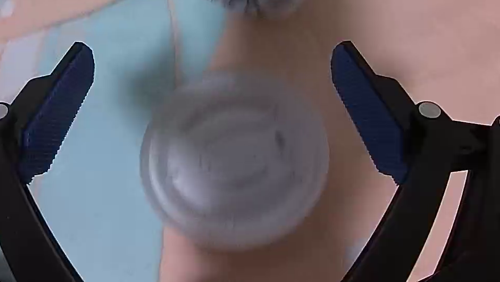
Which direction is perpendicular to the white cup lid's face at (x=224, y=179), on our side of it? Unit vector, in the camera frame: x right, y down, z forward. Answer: x=-0.21, y=-0.17, z=-0.96
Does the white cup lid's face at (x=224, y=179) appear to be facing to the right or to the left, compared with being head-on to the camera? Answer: left
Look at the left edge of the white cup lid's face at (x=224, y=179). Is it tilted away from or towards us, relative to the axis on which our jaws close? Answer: away
